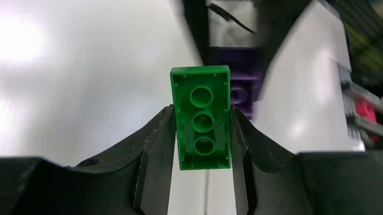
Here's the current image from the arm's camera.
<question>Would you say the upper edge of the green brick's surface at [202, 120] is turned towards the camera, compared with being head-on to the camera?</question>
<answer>Yes.</answer>
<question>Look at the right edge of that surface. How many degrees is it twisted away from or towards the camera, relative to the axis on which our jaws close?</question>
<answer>1° away.</answer>
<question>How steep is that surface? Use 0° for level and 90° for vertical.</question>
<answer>57°.</answer>
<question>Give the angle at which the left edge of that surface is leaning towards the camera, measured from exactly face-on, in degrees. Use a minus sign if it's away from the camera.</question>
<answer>-2</answer>
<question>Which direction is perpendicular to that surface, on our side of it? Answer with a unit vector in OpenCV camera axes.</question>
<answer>[-0.06, 0.51, -0.86]</answer>
